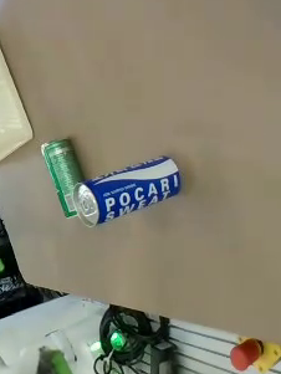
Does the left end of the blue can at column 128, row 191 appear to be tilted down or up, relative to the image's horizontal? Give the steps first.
Ends: left column 76, row 210; right column 179, row 172
Result: down

